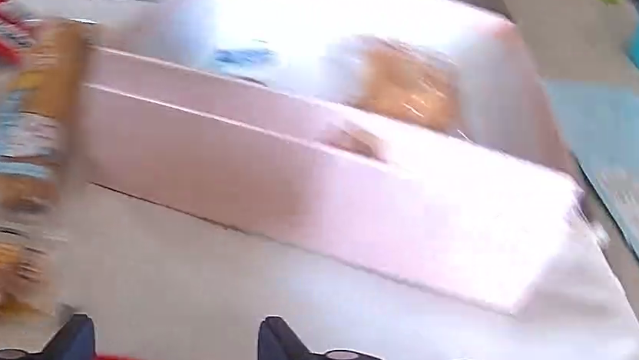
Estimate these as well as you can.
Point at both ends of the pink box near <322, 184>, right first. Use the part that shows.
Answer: <560, 261> and <78, 113>
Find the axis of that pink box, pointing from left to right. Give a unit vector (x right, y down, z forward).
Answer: x=0.96, y=0.29, z=0.00
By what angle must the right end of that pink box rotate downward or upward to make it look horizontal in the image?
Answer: Turn it upward by 17 degrees.
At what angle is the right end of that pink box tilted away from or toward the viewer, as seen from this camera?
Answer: 0 degrees.
